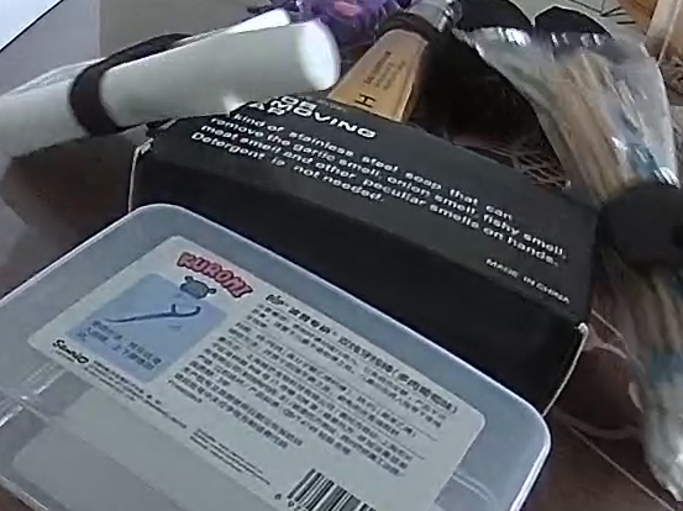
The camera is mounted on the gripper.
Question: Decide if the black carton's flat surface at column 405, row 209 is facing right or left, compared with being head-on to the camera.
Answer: right

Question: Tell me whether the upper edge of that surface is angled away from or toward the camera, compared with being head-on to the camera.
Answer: away

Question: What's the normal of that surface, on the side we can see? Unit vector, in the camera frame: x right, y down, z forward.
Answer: x=0.21, y=-0.79, z=-0.57

